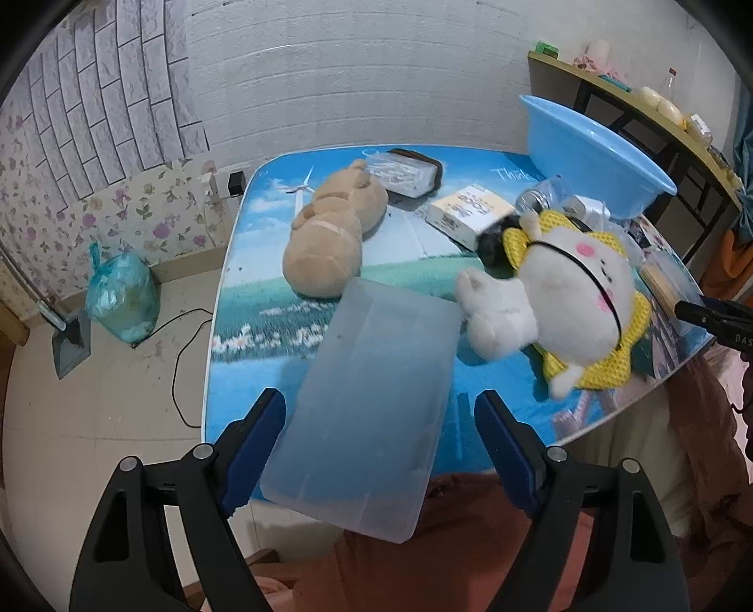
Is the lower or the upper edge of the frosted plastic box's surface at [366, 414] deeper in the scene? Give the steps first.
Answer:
Normal (right, down, forward): (-0.02, -0.57, -0.82)
Result: The upper edge
